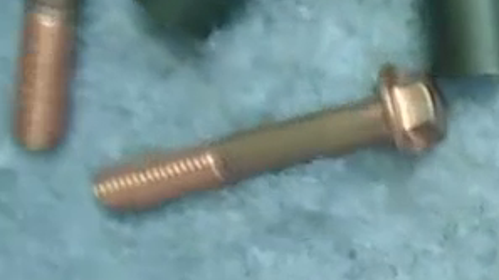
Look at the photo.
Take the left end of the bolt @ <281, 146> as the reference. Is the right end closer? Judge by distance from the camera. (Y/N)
Y
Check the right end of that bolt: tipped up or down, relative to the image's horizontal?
Up
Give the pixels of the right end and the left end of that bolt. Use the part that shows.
<442, 101> and <96, 198>
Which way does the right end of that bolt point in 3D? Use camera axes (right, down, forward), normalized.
(0.86, -0.28, -0.43)
